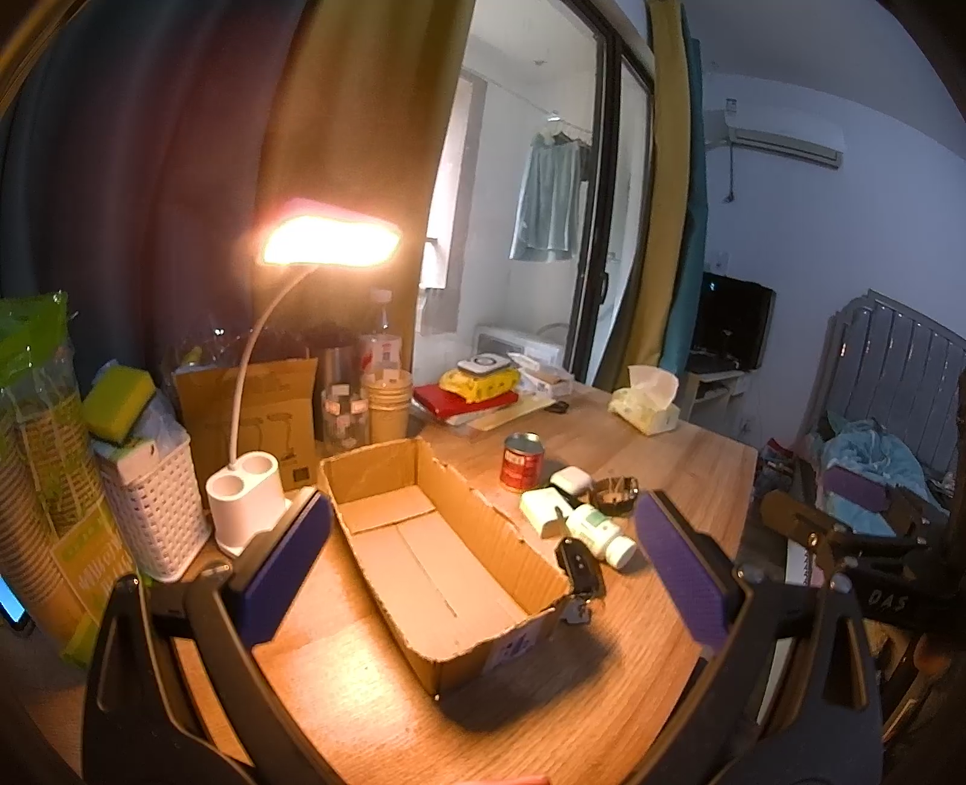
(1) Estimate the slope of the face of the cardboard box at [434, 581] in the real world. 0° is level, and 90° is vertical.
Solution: 1 degree.
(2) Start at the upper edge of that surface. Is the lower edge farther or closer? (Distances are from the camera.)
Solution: Closer.
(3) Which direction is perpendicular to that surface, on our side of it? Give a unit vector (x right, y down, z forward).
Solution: (0.10, -0.93, -0.37)
